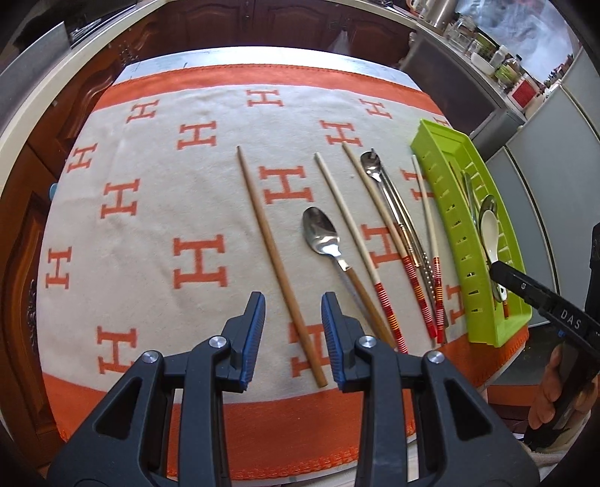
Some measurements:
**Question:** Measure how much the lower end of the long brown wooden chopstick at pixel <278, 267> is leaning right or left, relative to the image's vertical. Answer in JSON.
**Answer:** {"direction": "right", "degrees": 20}

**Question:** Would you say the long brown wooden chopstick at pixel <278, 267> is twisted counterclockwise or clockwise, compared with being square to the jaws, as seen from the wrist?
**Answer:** counterclockwise

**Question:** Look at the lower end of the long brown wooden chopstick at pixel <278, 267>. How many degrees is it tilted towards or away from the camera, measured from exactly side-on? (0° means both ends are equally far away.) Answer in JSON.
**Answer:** {"direction": "towards", "degrees": 16}

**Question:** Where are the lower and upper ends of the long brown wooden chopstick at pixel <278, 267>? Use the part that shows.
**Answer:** <324, 386> and <238, 146>

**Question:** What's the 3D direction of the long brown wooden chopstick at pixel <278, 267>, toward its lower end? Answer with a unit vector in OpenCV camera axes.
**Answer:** (0.35, 0.90, -0.27)

